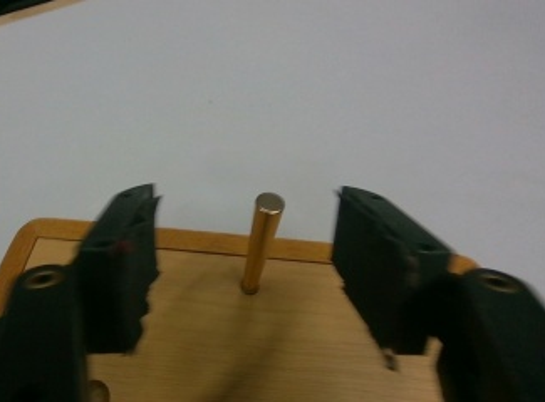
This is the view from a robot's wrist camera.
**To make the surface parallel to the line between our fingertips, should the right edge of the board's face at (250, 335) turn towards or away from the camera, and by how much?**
turn it towards the camera by 3°

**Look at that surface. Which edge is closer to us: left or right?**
left

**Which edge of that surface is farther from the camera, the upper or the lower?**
upper

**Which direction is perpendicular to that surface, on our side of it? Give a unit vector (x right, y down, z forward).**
x=0.17, y=-0.61, z=-0.77

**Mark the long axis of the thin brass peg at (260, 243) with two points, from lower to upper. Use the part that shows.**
(247, 293) and (273, 193)

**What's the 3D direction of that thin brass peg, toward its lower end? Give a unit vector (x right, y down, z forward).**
x=-0.18, y=0.70, z=0.69

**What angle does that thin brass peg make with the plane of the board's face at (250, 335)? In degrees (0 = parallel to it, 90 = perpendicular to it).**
83°

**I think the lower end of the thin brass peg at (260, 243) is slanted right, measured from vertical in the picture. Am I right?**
no

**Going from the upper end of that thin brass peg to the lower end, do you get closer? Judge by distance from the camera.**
no

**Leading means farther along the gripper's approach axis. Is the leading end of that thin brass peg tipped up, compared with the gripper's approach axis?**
no

